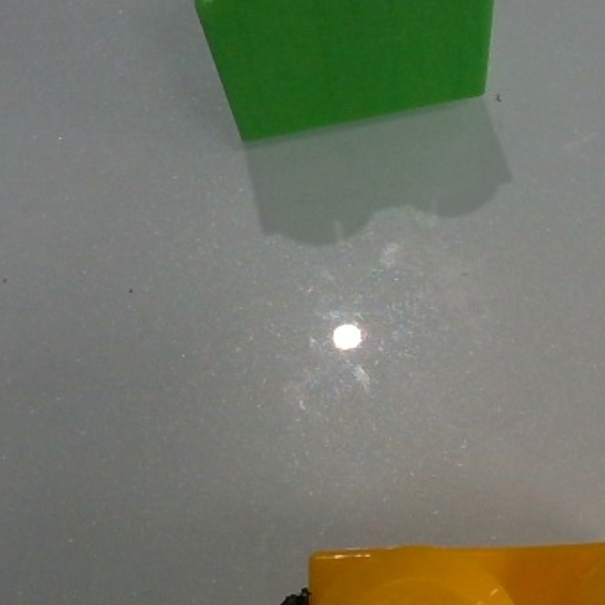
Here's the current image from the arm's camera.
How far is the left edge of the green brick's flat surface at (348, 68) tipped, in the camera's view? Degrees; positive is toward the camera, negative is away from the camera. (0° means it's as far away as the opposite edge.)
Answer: 11
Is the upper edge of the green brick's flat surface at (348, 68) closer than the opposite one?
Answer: Yep
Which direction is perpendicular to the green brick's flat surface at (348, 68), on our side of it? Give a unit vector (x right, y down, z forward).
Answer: [0.12, 0.89, -0.45]
